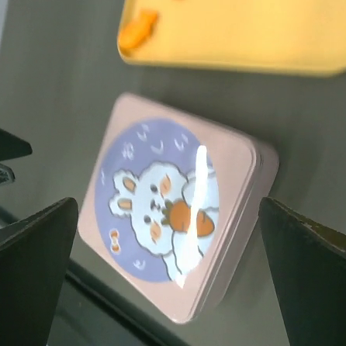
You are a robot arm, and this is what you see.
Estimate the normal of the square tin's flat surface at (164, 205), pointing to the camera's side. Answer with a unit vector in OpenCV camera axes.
(-0.61, -0.04, -0.79)
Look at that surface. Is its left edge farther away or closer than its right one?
farther away
